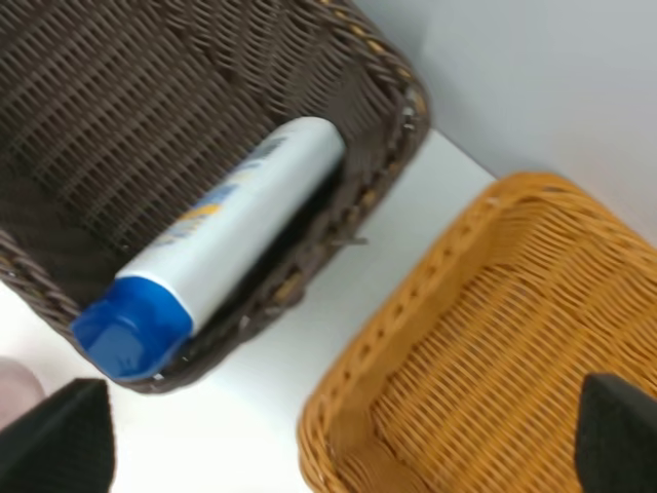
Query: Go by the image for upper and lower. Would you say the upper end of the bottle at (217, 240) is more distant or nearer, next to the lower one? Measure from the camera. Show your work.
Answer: Ends: upper (326, 118); lower (100, 369)
Axis, lower to upper (right, down, forward): (0.40, -0.59, 0.70)
Result: More distant
